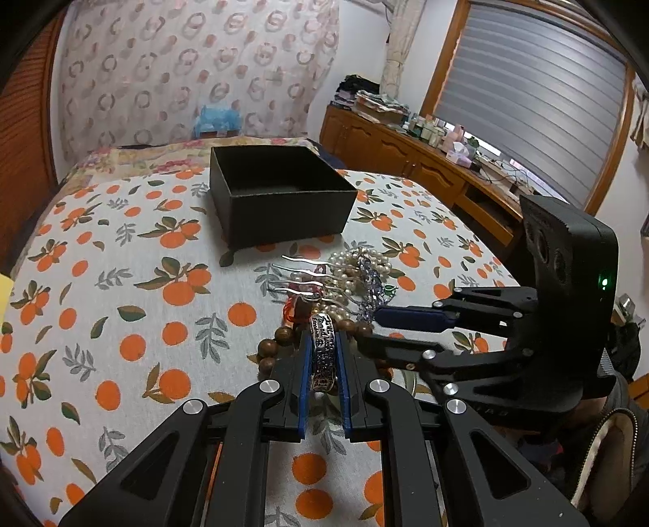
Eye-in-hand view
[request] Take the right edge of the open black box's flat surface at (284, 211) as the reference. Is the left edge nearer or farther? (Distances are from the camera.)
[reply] nearer
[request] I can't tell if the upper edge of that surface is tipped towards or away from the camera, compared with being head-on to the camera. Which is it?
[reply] towards the camera
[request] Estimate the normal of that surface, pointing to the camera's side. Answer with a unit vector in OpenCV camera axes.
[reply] (0.47, 0.70, -0.54)
